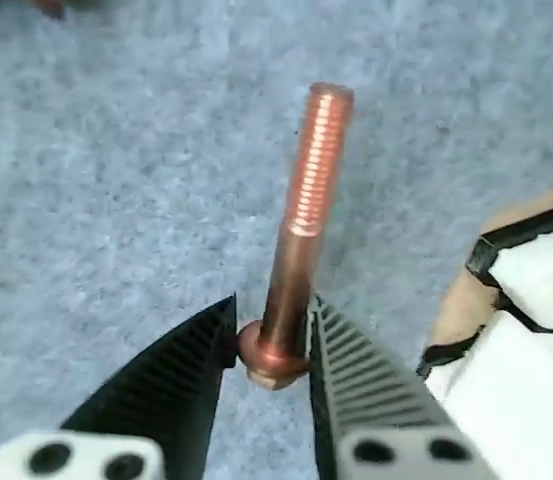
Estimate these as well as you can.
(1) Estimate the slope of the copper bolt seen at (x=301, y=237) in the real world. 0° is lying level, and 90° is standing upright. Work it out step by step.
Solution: Ends: upper (x=336, y=85); lower (x=267, y=388)
Axis, lower to upper (right, down, forward): (0.19, -0.91, -0.37)
Up: (0.26, 0.51, -0.82)
Result: 7 deg.
